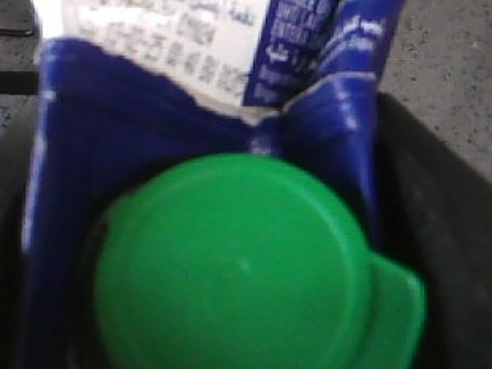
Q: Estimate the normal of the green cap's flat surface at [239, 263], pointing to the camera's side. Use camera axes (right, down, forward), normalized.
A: [-0.01, -0.06, -1.00]
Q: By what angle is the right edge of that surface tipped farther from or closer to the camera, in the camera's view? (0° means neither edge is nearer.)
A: 1 deg closer to the camera
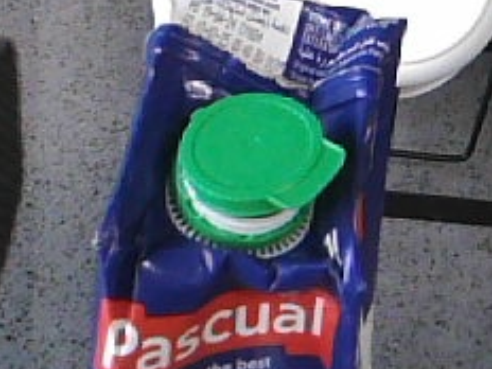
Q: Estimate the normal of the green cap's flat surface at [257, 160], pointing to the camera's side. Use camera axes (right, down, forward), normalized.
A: [-0.09, -0.61, -0.79]
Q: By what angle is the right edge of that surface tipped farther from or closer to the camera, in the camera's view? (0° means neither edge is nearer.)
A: 6 deg closer to the camera
